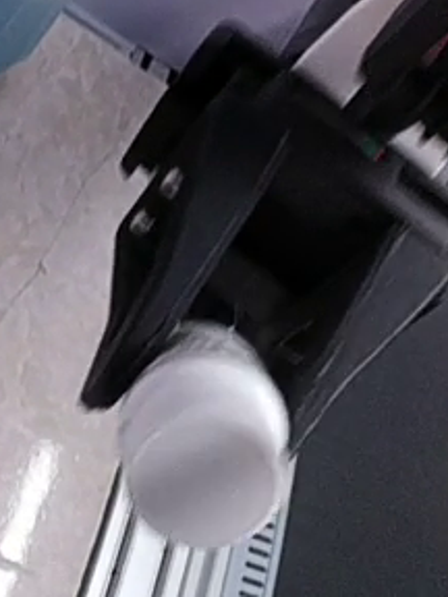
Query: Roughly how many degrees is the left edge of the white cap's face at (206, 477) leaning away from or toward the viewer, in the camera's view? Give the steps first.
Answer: Normal (right, down, forward): x=0.08, y=0.15, z=-0.99
Result: 3° toward the viewer.
